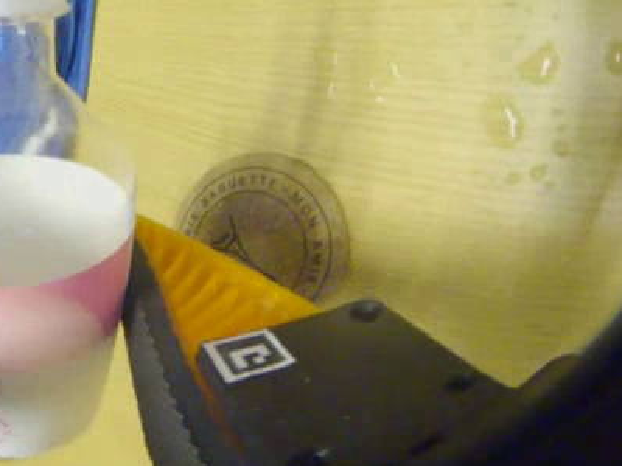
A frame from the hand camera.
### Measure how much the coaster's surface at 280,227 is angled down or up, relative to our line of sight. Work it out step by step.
Normal (right, down, forward): x=-0.49, y=0.14, z=-0.86
Result: down by 8 deg

